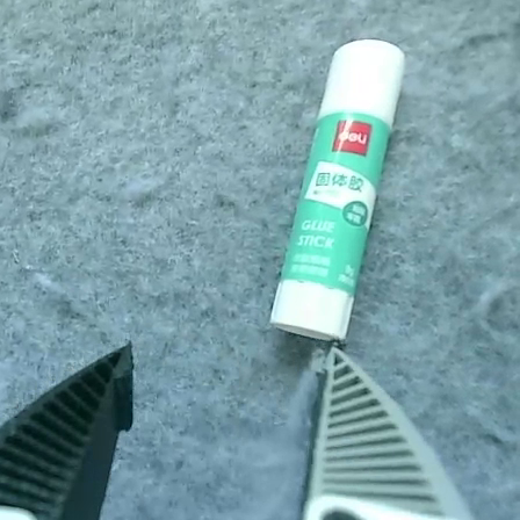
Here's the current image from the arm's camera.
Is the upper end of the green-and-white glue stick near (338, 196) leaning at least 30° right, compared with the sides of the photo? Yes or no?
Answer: No
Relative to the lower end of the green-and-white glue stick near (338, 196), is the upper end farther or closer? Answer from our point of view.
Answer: Farther
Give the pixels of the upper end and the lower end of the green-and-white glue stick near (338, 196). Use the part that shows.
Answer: (375, 40) and (305, 336)
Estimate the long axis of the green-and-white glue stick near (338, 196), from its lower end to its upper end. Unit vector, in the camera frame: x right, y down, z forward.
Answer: (0.23, -0.95, 0.22)
